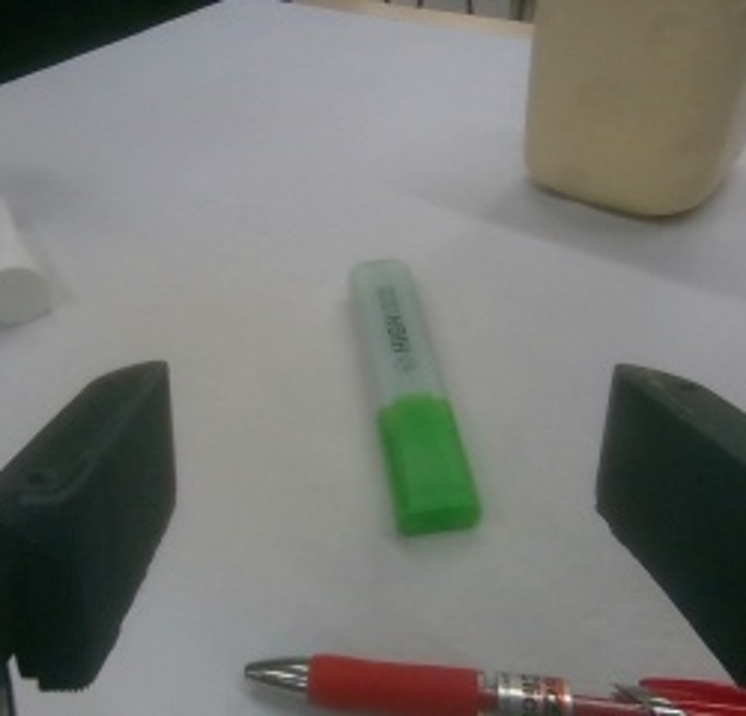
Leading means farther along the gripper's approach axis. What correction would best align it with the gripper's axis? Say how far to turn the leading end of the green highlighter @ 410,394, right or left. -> turn it right by 6°
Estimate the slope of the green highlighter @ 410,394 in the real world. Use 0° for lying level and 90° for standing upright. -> 1°
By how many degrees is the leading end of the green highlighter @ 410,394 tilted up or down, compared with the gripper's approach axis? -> up by 26°
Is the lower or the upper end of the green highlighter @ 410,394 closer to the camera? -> the lower end
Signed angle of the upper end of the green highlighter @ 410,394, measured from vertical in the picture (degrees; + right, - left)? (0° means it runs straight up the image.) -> -15
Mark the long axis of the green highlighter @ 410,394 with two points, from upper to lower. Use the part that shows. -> 374,261 and 446,531
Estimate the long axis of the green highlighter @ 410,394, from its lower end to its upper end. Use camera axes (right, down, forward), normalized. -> x=-0.15, y=-0.68, z=0.72
